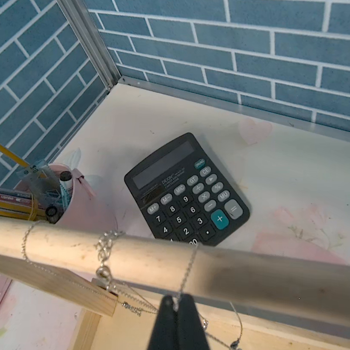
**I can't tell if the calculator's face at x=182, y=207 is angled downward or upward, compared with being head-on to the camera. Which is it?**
upward

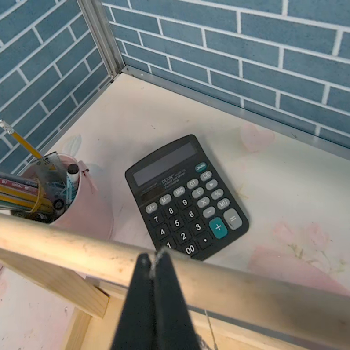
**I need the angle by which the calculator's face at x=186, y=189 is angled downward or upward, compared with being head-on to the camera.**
20 degrees upward

